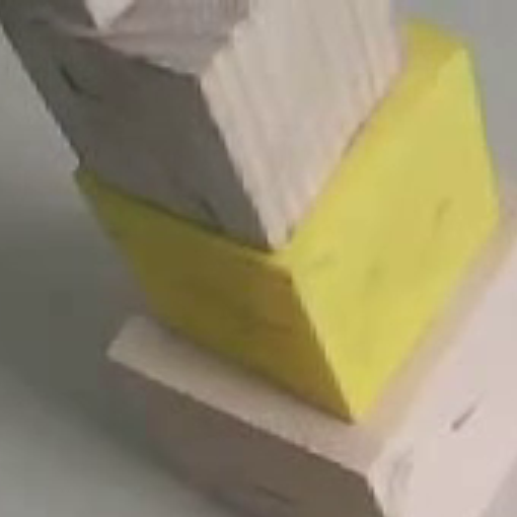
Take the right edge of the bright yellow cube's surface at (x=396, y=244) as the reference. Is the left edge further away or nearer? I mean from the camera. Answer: Nearer
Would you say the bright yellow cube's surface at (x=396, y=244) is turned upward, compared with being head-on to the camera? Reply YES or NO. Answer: NO
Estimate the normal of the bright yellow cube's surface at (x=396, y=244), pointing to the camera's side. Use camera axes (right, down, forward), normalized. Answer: (0.77, 0.34, -0.54)
